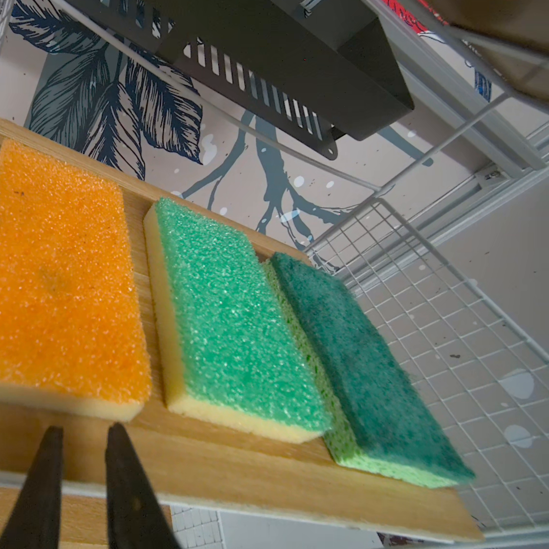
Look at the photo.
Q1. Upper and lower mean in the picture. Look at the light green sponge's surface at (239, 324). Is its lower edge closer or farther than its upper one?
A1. closer

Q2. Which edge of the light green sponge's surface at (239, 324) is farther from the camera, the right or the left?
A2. right

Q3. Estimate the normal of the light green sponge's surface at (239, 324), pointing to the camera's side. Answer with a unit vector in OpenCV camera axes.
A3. x=0.69, y=-0.61, z=-0.39

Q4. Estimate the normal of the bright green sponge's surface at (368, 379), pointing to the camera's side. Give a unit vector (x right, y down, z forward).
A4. x=0.68, y=-0.61, z=-0.40

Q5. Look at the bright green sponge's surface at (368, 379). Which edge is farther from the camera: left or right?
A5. right

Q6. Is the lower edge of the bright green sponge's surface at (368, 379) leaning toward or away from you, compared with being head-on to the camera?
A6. toward

